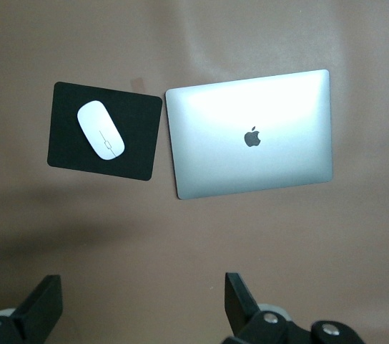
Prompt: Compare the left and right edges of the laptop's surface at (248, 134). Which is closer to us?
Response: The left edge

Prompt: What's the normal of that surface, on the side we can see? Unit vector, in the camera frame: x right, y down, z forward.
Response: (0.11, 0.16, -0.98)

